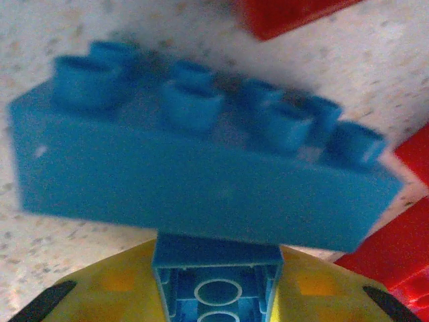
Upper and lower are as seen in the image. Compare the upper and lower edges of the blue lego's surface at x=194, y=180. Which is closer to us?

upper

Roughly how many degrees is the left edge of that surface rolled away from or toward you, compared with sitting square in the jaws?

toward by 6°

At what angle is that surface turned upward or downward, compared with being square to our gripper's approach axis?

down by 4°

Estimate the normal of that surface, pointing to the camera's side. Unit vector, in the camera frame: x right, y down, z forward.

[0.09, 0.51, -0.85]

